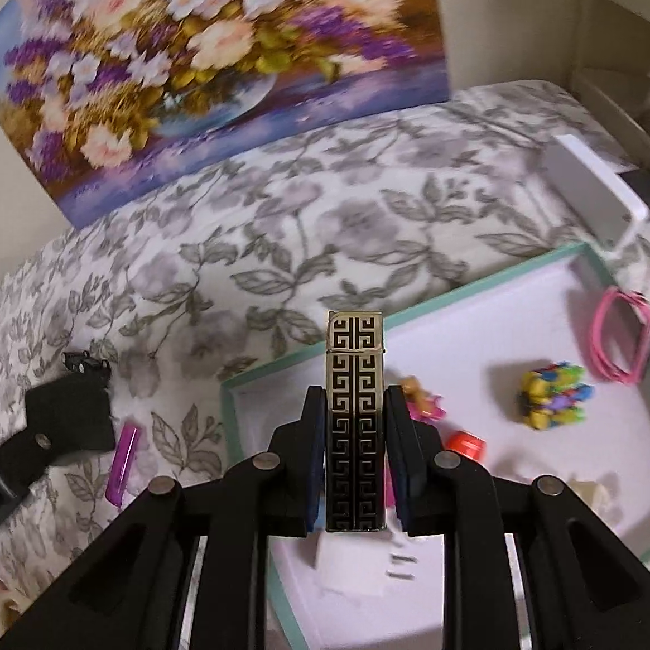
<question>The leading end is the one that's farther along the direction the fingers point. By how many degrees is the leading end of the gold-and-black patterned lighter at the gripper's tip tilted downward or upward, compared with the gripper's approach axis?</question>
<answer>Upward by 54°.</answer>
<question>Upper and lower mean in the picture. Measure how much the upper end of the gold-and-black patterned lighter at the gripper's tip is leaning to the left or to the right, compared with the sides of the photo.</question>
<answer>0°.</answer>
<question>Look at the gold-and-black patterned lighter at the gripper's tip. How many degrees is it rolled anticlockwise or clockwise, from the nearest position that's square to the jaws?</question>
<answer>Clockwise by 1°.</answer>
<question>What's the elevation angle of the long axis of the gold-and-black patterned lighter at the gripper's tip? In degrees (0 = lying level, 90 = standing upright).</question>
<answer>5°.</answer>
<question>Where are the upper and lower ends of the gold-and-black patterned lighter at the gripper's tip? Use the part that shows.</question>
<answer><354, 311> and <352, 533></answer>
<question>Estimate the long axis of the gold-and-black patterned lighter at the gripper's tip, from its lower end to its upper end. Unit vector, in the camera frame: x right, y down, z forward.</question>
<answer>x=0.03, y=-0.95, z=0.31</answer>
